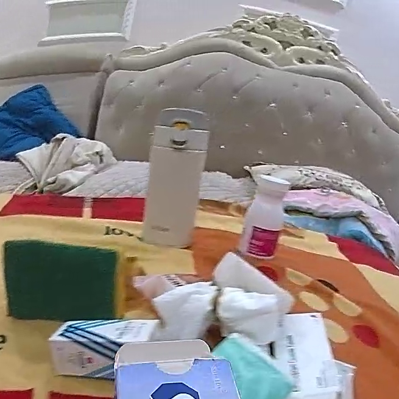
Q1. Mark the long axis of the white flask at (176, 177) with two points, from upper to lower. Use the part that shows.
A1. (188, 109) and (165, 246)

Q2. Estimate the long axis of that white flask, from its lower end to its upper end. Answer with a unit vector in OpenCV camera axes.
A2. (0.18, -0.95, -0.26)

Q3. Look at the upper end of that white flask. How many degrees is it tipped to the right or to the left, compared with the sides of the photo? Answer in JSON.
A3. {"direction": "right", "degrees": 10}

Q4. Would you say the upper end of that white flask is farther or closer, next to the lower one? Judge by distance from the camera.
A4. Closer.

